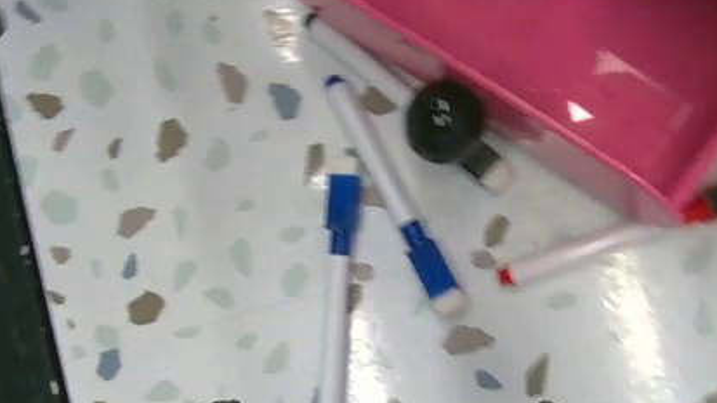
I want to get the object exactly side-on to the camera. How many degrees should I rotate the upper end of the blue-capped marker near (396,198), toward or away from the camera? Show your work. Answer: Ends: upper (330,76); lower (457,313)
Axis, lower to upper (right, down, forward): x=-0.43, y=-0.82, z=0.37
Result: turn it 21° toward the camera
